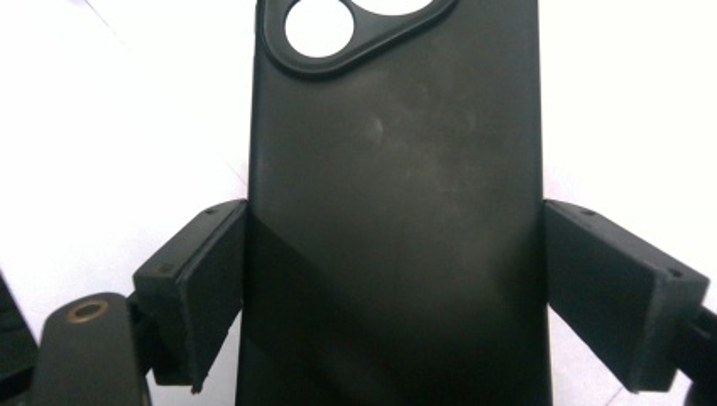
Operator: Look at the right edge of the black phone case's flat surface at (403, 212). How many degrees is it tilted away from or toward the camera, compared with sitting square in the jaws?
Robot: 0 degrees
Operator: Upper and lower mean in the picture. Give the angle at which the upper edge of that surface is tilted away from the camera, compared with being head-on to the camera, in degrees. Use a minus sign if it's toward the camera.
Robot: 4
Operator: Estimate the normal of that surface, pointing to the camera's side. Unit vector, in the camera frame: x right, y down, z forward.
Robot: x=0.02, y=-0.10, z=-0.99
